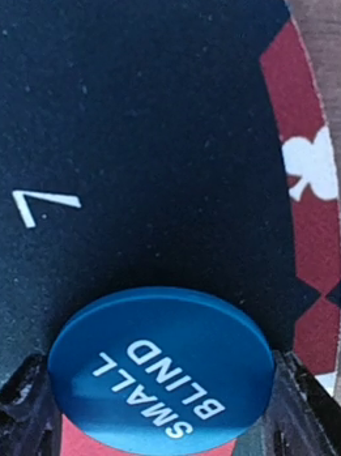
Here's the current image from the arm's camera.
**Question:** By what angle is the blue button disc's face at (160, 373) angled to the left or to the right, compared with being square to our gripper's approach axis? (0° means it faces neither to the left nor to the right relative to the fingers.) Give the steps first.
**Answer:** Normal (right, down, forward): (-0.01, 0.34, -0.94)
Fingers: (-0.03, -0.57, 0.82)
Result: 2° left

